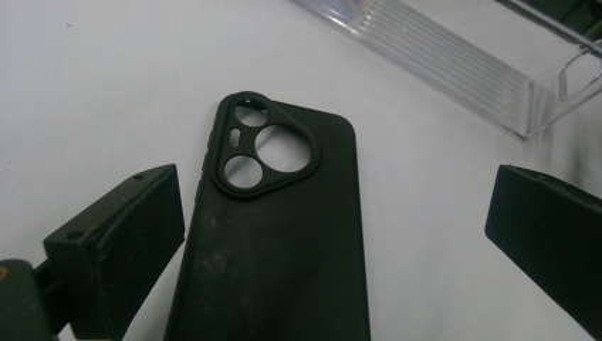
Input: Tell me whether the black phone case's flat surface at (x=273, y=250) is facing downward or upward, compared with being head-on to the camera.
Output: Upward.
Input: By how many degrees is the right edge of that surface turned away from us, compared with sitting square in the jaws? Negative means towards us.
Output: 16
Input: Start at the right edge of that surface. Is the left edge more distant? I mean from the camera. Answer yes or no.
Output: No.
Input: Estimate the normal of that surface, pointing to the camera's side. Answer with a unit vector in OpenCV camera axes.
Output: x=0.27, y=-0.49, z=-0.83
